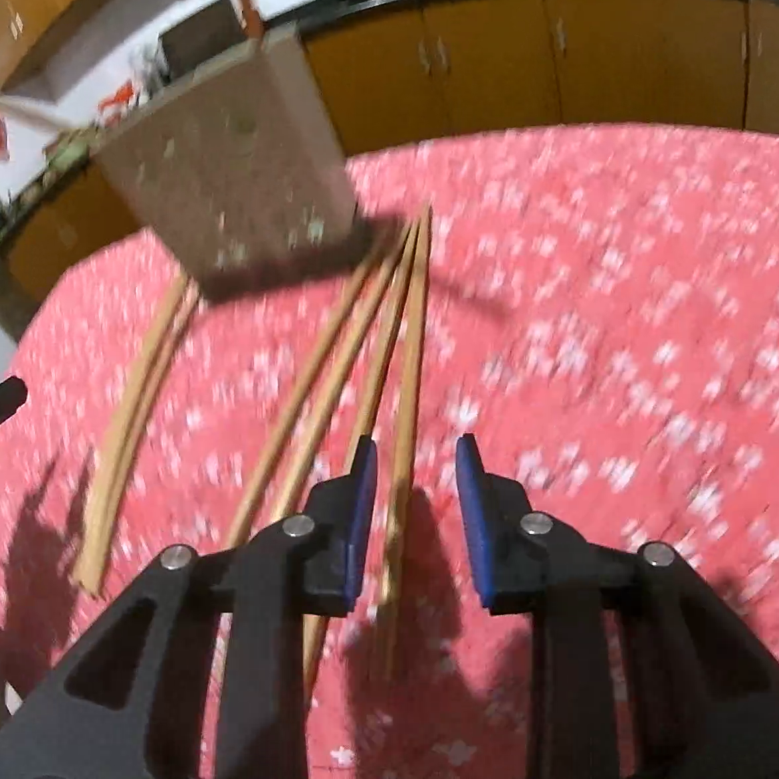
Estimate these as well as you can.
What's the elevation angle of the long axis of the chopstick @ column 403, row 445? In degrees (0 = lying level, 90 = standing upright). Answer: 1 degree.
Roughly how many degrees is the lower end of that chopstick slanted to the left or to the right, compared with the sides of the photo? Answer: 5 degrees left.
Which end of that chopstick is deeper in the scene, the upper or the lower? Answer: Upper.
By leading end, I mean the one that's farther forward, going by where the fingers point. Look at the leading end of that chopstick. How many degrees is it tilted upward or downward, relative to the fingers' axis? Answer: 38 degrees up.
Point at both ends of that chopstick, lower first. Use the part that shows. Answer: column 382, row 680 and column 426, row 207
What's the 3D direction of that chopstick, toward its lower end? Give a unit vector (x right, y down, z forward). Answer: x=-0.11, y=0.85, z=-0.52
